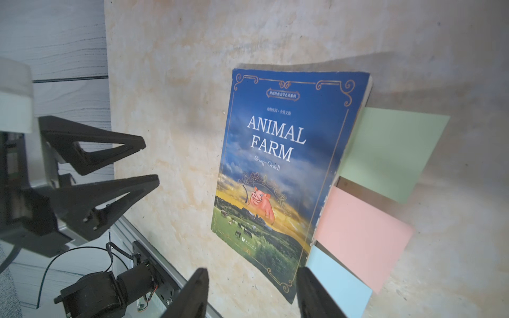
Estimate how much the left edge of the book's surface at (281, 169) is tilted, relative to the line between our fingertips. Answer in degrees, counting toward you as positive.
-39
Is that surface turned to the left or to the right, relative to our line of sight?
To the left
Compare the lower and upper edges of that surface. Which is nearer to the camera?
The upper edge
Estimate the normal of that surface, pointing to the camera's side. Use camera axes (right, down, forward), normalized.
(-0.62, 0.10, -0.77)
